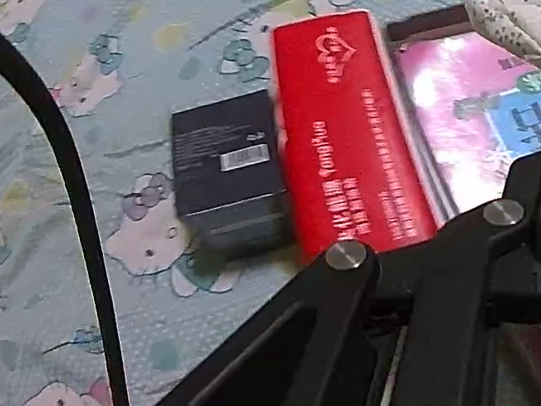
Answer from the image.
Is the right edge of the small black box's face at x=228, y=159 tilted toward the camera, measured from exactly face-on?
Yes
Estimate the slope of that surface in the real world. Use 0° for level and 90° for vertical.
5 deg
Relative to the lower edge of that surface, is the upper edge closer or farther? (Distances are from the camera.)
Farther
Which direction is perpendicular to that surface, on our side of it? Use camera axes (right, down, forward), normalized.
(-0.34, -0.38, -0.86)
